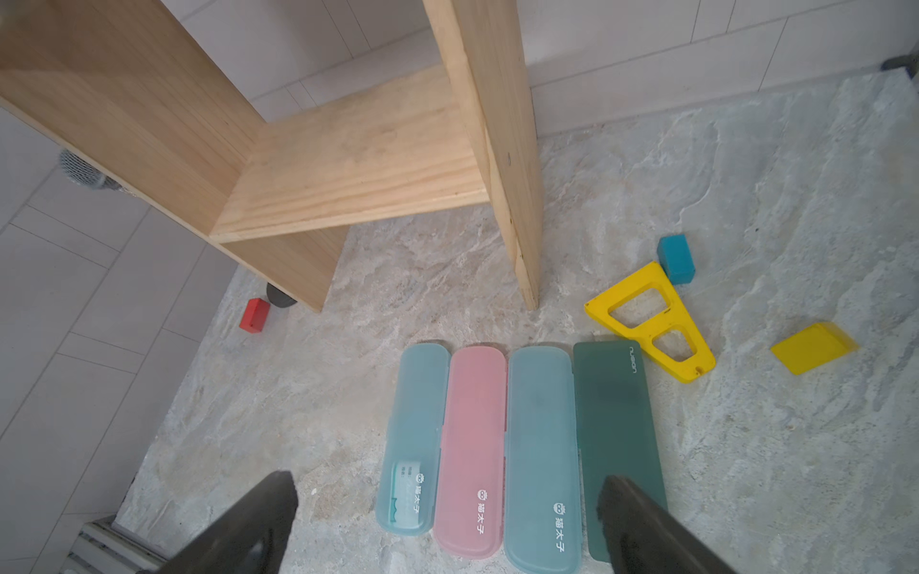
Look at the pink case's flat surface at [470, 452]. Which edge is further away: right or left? left
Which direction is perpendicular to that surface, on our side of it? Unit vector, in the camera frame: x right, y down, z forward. x=-0.36, y=-0.41, z=-0.84
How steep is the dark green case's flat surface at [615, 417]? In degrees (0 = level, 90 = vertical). 6 degrees
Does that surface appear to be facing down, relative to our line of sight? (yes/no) no
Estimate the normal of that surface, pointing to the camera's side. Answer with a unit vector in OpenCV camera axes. x=-0.44, y=-0.44, z=-0.78
